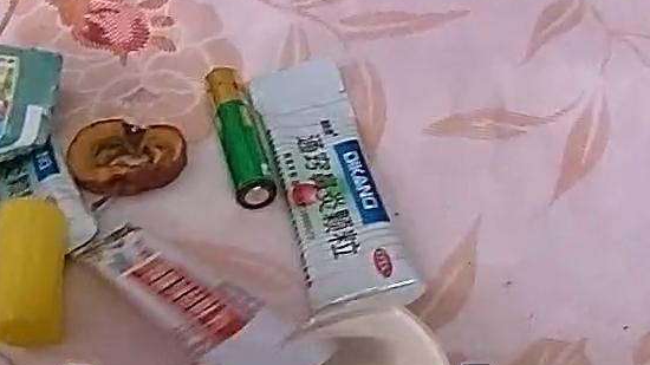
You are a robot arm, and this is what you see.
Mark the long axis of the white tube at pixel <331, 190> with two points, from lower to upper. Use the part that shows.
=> <370, 317> and <291, 63>
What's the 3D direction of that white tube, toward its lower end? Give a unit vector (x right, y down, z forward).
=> x=0.22, y=0.72, z=-0.65
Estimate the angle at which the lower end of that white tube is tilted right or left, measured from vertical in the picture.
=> 17° right.
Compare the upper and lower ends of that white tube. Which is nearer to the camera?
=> Lower.
